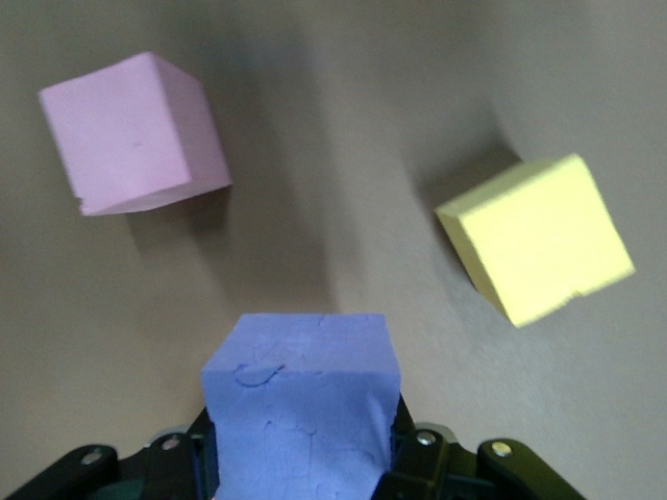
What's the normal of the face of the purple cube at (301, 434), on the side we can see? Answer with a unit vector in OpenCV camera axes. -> [-0.03, 0.18, -0.98]
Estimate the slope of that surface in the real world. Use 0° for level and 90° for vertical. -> 4 degrees.
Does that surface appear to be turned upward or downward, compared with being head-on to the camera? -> Down.
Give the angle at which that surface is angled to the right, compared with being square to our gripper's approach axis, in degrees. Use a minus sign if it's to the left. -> -2
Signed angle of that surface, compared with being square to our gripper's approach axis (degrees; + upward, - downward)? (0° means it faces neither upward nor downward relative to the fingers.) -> -4
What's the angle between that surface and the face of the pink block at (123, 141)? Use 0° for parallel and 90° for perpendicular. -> 3 degrees.
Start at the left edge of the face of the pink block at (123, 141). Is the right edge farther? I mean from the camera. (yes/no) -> No.
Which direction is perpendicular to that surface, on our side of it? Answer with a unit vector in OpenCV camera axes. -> [-0.09, 0.16, -0.98]
